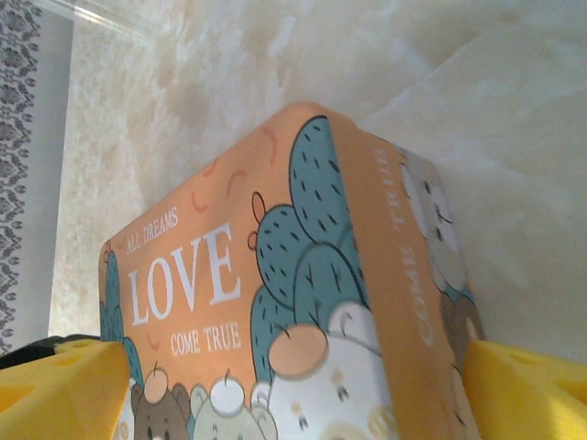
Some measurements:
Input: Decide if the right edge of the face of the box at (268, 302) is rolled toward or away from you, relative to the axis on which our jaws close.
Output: toward
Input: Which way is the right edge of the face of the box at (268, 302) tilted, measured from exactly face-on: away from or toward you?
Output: toward
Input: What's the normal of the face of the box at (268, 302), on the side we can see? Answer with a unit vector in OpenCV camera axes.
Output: x=-0.70, y=-0.06, z=-0.71
